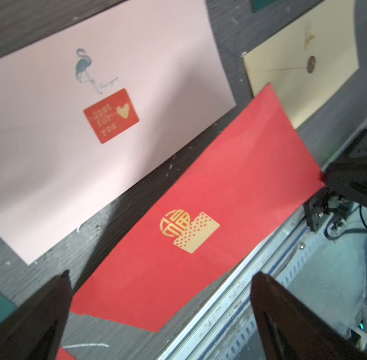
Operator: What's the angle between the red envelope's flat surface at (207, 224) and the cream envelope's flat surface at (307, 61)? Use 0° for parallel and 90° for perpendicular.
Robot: 18 degrees
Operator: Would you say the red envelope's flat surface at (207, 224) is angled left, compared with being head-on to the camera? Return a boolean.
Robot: false
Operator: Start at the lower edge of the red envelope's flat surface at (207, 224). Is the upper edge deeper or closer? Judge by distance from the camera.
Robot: closer
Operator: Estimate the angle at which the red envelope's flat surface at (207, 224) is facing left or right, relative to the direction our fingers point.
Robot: right by 14 degrees
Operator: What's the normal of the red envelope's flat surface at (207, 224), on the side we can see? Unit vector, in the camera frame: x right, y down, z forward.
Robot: (0.36, 0.46, -0.81)
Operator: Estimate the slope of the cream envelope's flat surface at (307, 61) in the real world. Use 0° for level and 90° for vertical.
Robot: 0 degrees
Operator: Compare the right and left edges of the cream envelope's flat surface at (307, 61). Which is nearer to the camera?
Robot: left
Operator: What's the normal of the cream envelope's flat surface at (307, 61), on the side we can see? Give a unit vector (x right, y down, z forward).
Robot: (0.57, 0.22, -0.79)
